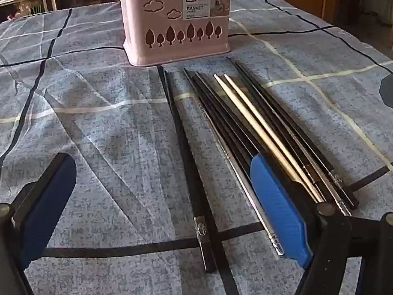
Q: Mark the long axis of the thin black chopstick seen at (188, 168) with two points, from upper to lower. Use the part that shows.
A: (162, 64) and (214, 271)
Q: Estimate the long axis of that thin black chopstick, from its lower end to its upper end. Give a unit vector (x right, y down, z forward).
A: (-0.21, -0.70, 0.68)
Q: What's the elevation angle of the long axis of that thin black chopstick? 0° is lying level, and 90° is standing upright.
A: 0 degrees
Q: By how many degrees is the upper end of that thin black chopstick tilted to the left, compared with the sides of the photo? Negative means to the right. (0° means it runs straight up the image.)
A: 14
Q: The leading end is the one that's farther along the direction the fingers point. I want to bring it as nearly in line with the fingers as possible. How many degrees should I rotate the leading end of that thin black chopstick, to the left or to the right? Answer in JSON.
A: {"turn": "right", "degrees": 7}
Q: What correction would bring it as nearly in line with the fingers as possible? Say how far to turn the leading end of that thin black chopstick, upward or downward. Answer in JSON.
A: {"turn": "down", "degrees": 16}
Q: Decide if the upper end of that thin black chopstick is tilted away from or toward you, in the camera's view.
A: Away
